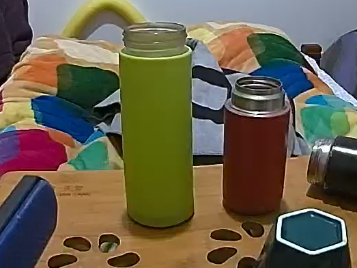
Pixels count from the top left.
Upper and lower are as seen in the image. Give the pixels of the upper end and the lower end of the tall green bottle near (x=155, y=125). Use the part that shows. (x=158, y=22) and (x=157, y=227)
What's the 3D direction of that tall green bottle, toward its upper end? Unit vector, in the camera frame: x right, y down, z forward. [0.03, -0.91, -0.41]
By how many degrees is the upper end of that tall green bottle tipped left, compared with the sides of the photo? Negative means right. 0
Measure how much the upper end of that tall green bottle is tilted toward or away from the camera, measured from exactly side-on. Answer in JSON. {"direction": "toward", "degrees": 24}
